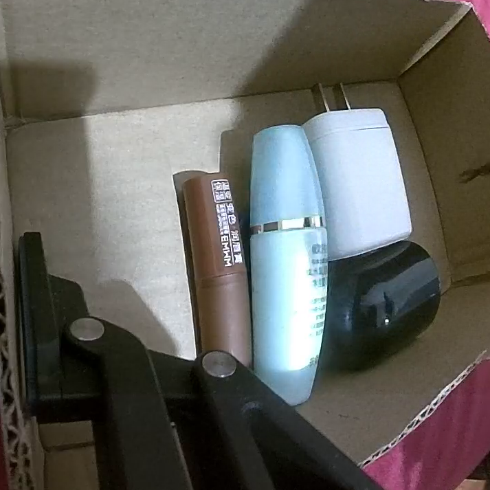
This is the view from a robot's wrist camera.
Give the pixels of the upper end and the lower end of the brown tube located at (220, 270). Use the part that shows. (205, 171) and (227, 369)
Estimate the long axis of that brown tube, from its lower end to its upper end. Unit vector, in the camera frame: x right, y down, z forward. (-0.17, -0.99, 0.02)
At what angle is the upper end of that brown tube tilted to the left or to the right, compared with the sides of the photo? left by 6°
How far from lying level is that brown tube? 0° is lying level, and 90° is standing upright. 3°
